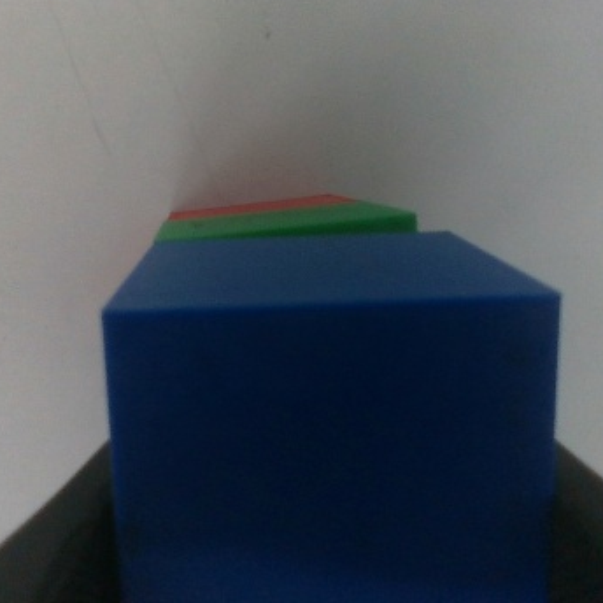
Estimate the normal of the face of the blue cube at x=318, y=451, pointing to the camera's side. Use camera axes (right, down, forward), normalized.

[0.15, 0.19, -0.97]

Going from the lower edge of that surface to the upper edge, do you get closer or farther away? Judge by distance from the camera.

closer

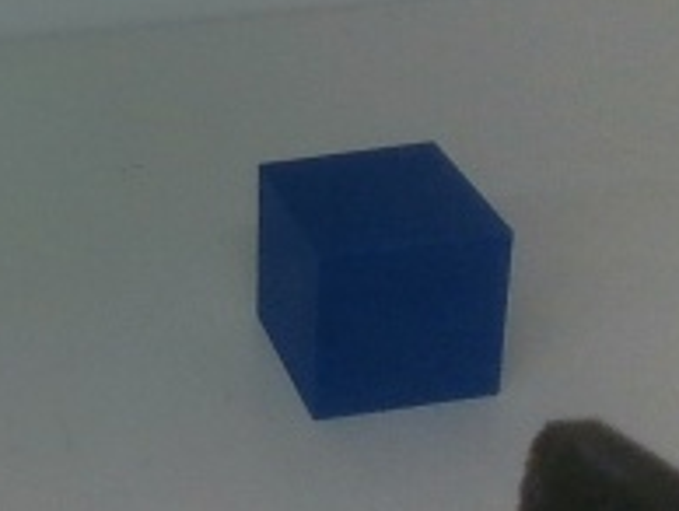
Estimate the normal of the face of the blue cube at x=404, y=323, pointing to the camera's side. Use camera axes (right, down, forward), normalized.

[0.29, 0.56, -0.78]

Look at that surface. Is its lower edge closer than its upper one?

no

